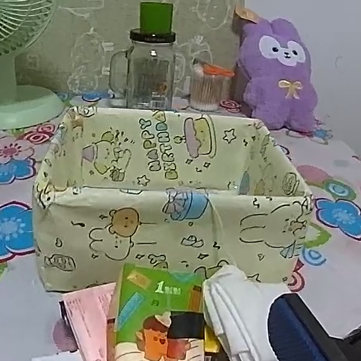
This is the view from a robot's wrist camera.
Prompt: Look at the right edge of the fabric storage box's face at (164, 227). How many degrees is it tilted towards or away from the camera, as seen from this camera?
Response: 7° away.

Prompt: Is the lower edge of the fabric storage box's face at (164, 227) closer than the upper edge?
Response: No.

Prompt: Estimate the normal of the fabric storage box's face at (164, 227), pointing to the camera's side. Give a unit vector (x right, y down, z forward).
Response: [0.14, 0.51, -0.85]

